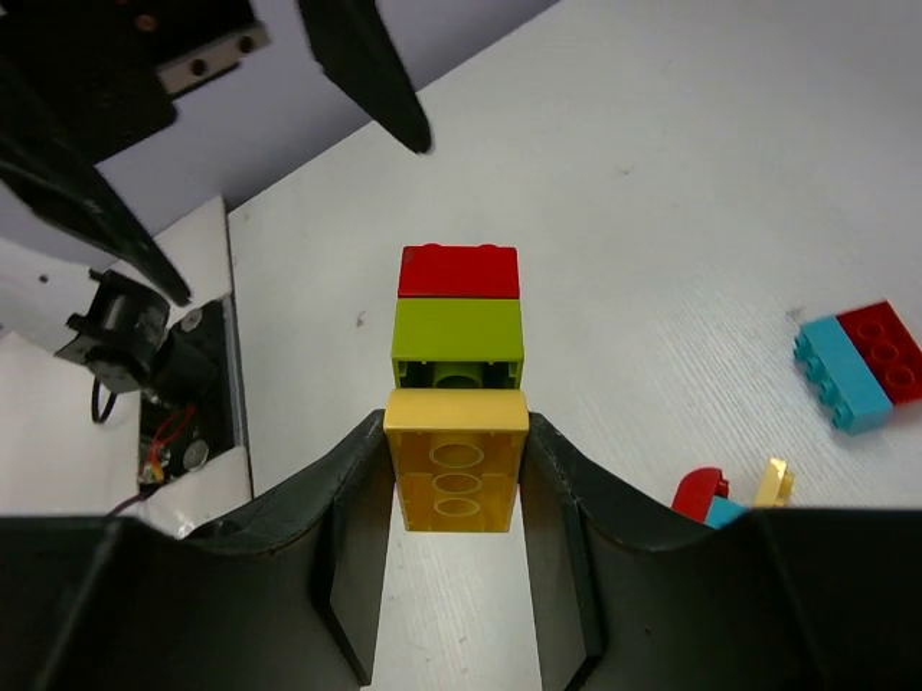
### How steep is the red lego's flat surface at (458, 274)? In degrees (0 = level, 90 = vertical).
25 degrees

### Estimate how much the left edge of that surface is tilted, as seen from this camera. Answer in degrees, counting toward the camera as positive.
1

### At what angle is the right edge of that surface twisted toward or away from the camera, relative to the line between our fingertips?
1 degree away from the camera

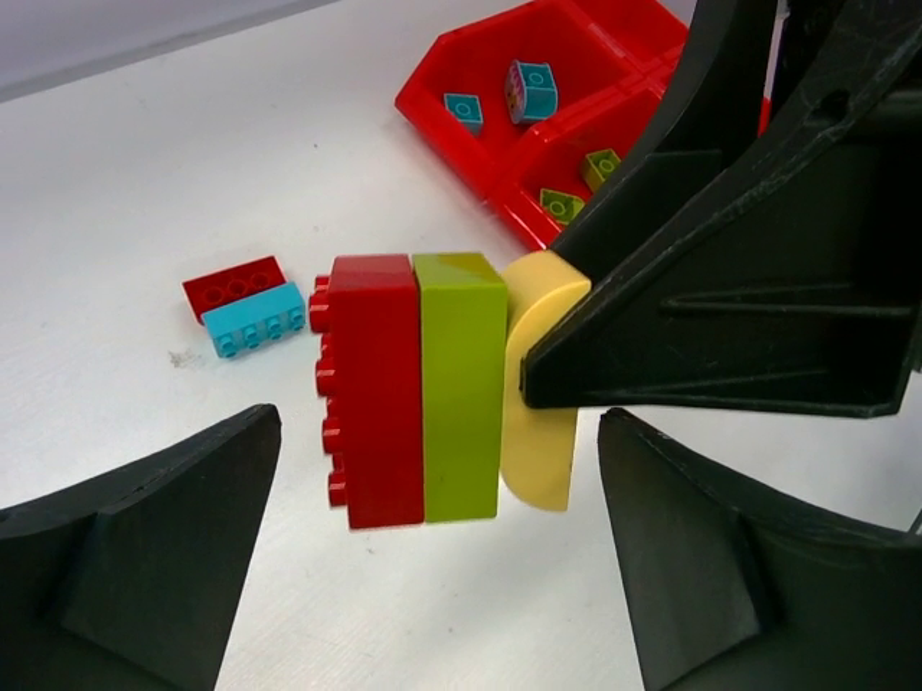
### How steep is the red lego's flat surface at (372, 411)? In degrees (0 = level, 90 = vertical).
48 degrees

